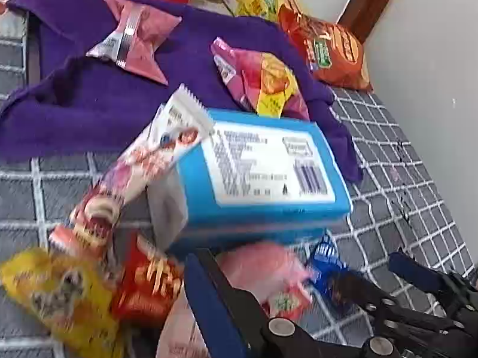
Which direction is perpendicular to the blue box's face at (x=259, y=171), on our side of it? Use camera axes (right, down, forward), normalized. [0.51, -0.50, -0.70]
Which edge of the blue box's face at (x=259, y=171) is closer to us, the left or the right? The left edge.
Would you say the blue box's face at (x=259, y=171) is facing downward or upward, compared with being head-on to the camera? Upward.
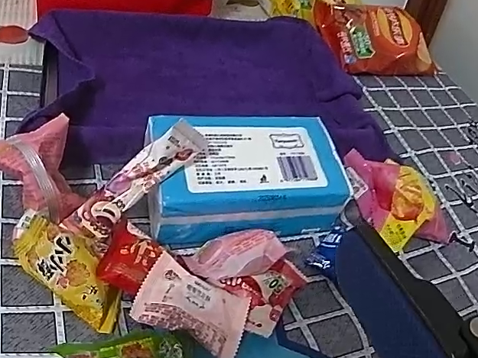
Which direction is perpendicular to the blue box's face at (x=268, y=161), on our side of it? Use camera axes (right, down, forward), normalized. [0.26, -0.60, -0.76]
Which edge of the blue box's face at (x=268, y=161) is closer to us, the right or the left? The left edge.
